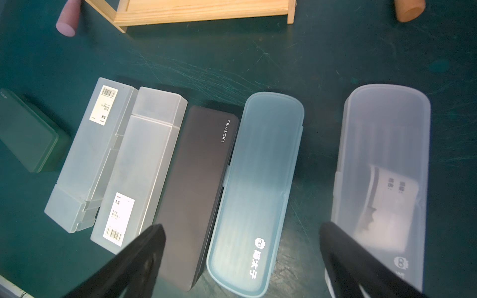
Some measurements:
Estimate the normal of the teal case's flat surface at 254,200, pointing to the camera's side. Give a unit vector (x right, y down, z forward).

(-0.21, -0.15, -0.97)

